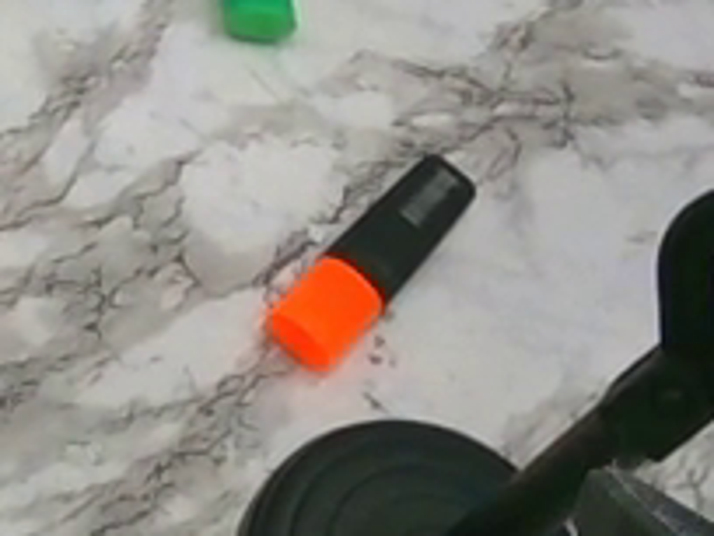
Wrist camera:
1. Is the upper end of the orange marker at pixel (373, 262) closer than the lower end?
No.
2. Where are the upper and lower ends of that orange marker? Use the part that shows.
(454, 167) and (293, 355)
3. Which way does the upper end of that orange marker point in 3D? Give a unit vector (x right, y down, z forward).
x=0.48, y=-0.56, z=0.67
